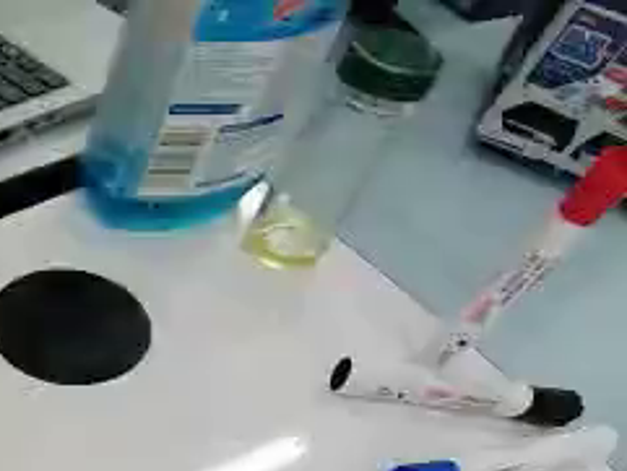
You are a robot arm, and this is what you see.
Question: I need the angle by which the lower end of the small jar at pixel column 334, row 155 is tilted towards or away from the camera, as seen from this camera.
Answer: 30 deg away

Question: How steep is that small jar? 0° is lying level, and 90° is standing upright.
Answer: 84 deg

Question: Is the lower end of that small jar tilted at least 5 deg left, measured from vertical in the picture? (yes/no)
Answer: Yes

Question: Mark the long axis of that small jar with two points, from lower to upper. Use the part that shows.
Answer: column 271, row 265 and column 404, row 29

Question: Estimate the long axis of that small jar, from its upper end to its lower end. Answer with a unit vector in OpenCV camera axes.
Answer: (-0.37, 0.75, 0.55)

